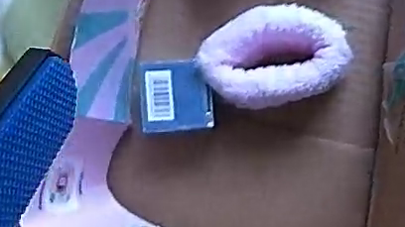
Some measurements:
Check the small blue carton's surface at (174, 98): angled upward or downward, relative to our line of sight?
Up
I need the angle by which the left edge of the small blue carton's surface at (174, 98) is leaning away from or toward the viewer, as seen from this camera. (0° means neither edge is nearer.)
5 degrees away
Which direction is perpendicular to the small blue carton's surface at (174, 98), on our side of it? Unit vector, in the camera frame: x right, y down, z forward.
(-0.05, -0.14, -0.99)
